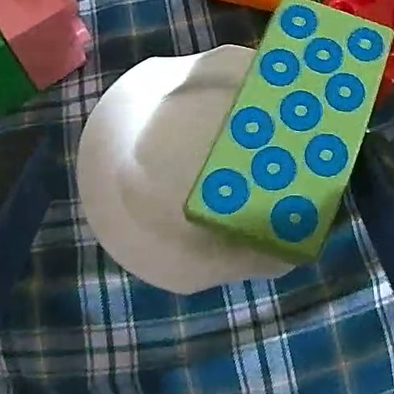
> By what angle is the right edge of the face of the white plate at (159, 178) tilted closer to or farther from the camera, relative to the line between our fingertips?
closer to the camera by 6°
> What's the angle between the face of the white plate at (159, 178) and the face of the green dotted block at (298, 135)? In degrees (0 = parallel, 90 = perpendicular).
2°
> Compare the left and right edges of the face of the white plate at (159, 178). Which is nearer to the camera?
the right edge
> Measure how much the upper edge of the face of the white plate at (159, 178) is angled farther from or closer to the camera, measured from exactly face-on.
farther from the camera by 15°
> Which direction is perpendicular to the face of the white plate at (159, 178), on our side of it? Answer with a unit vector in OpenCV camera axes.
[-0.10, -0.22, -0.97]
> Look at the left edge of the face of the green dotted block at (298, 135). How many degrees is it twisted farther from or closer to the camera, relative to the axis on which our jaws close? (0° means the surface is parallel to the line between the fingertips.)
farther from the camera by 4°
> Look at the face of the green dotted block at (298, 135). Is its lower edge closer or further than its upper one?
closer
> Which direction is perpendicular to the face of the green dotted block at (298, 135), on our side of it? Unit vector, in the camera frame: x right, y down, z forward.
[-0.06, -0.22, -0.97]
